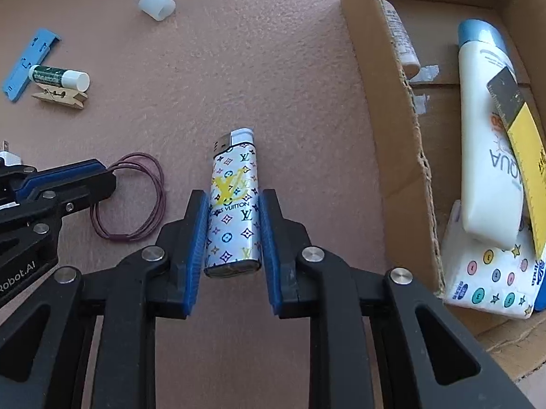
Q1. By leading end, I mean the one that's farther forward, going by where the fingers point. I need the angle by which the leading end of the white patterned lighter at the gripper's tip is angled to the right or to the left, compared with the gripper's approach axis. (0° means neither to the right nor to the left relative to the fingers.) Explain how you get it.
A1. Ends: upper (239, 127); lower (228, 277)
Axis, lower to upper (right, down, forward): x=-0.03, y=-0.86, z=0.52
Fingers: x=-0.13, y=-0.51, z=0.85
Result: Right by 4°.

